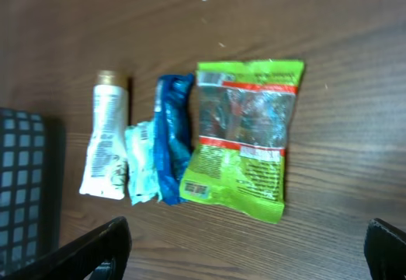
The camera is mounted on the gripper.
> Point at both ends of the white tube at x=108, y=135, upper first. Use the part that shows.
x=112, y=71 and x=104, y=199
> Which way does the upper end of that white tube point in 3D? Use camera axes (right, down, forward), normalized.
x=0.07, y=-1.00, z=-0.02
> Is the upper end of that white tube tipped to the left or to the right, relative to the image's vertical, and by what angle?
Right by 4 degrees.
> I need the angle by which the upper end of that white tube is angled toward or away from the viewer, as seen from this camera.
Toward by 2 degrees.
